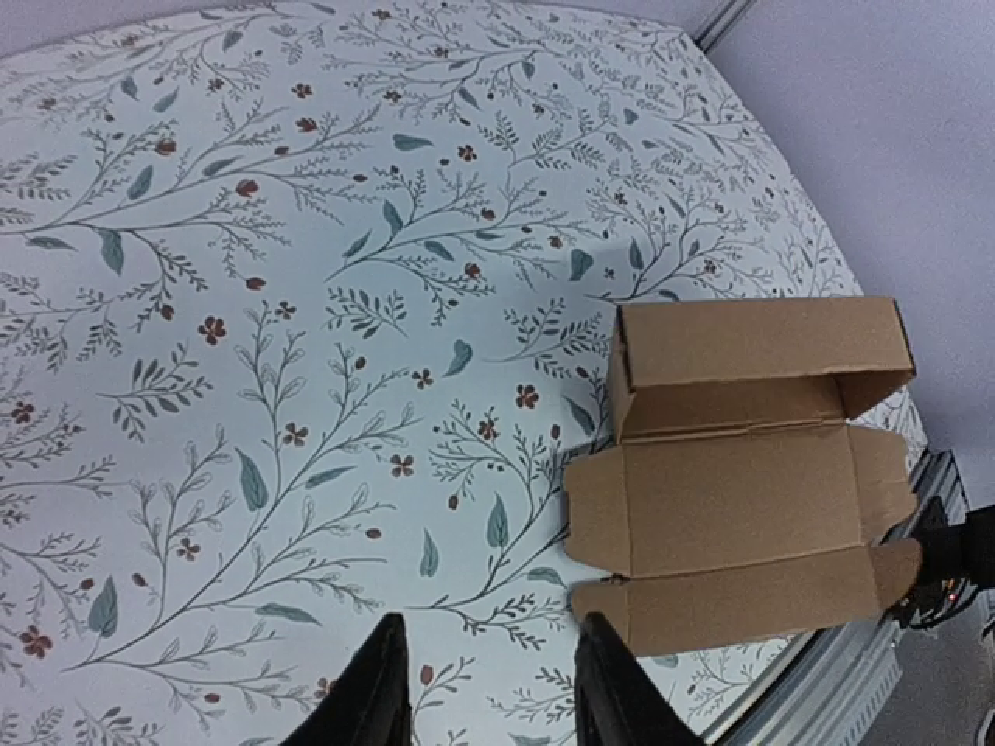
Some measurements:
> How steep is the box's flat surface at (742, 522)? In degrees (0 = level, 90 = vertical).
24 degrees
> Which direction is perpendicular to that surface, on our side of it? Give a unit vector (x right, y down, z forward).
(-0.03, -0.38, -0.92)
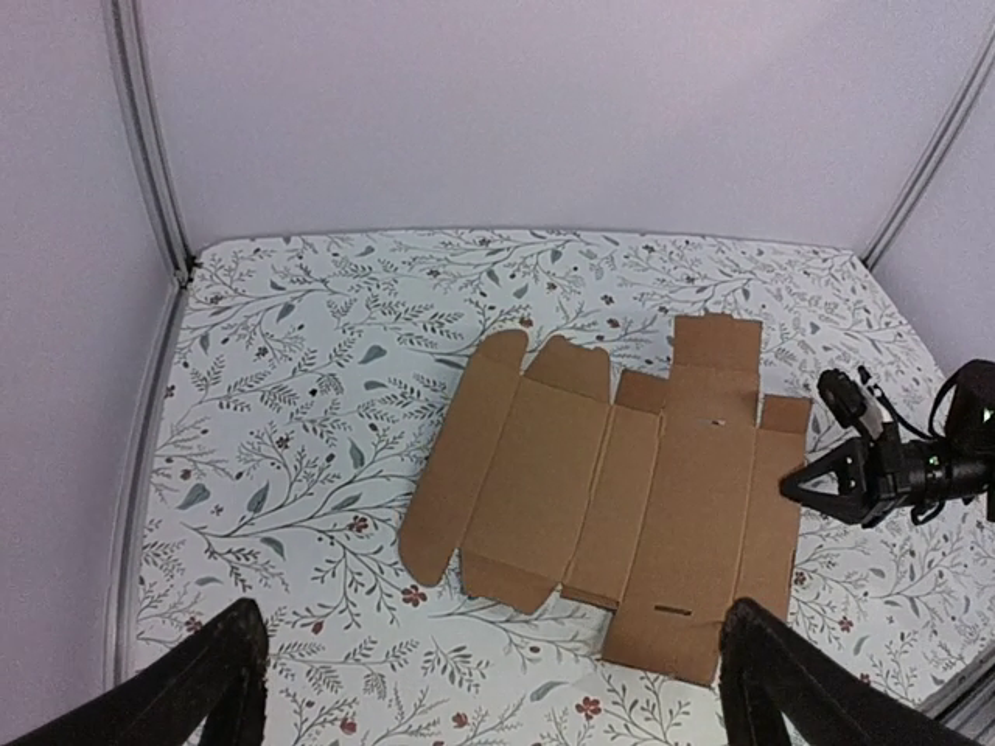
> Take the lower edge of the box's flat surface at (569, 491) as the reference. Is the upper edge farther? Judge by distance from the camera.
Yes
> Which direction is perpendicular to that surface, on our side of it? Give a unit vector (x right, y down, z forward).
(-0.01, -0.52, -0.85)
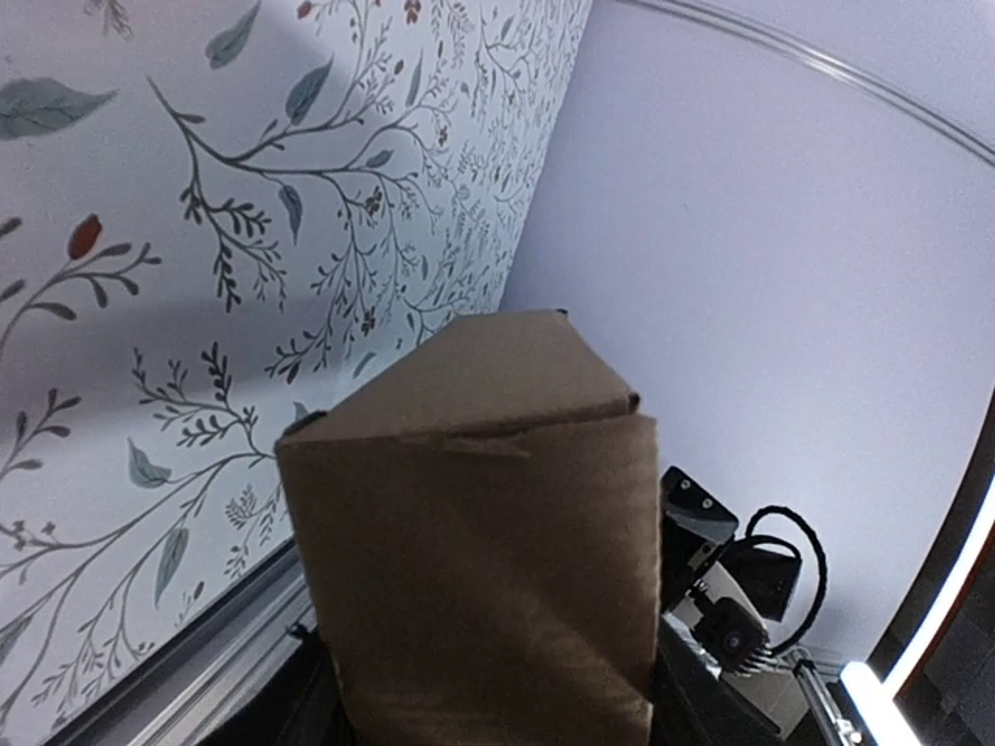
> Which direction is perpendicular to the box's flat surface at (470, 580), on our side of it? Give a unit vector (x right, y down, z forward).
(-0.01, 0.15, -0.99)
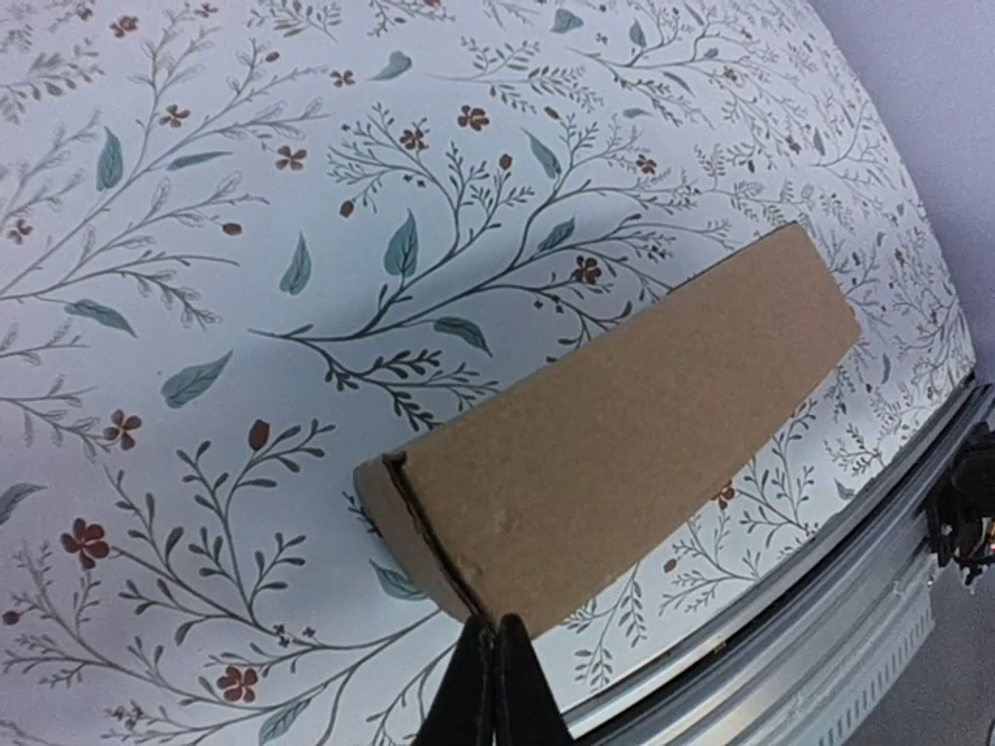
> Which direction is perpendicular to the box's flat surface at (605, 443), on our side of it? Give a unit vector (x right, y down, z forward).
(0.32, -0.28, -0.91)
